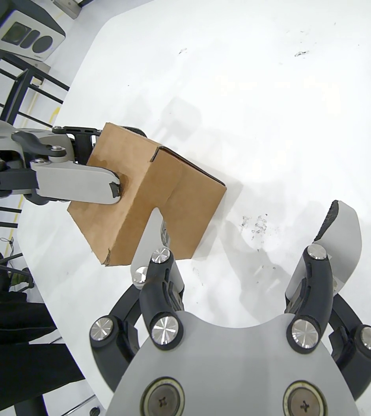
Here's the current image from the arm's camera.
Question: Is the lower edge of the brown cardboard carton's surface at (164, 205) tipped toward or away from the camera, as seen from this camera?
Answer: Away from the camera.

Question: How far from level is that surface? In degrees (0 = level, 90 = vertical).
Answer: 88 deg.

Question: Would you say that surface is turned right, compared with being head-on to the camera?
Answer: Yes.

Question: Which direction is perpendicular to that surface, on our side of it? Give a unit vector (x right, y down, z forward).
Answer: (0.59, 0.40, -0.70)

